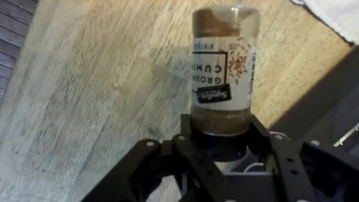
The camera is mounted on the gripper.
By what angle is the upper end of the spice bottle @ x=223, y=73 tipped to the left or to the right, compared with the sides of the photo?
4° right.

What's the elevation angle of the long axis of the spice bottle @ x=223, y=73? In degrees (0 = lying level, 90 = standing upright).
8°.

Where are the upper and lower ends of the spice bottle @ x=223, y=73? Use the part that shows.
x=227, y=5 and x=219, y=135

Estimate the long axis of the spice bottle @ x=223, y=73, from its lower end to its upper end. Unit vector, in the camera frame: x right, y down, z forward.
[0.02, -0.97, -0.23]

